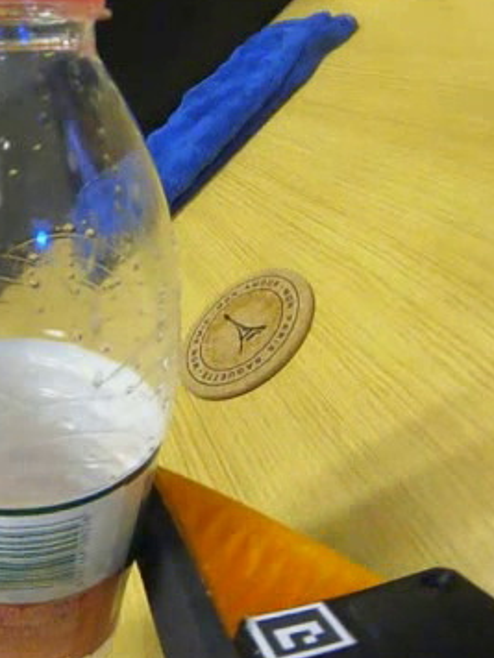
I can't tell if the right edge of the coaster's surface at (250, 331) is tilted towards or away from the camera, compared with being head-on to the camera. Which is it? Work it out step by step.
Normal (right, down, forward): (-0.59, -0.55, -0.58)
Result: towards the camera
